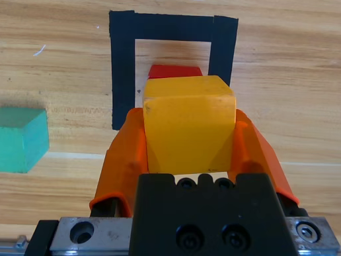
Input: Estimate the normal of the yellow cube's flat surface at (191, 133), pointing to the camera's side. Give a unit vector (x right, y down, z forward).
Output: [0.05, 0.46, -0.89]
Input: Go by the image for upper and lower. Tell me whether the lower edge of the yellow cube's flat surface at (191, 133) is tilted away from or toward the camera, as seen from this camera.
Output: away
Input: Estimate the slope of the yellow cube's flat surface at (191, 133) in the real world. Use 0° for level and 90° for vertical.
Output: 4 deg
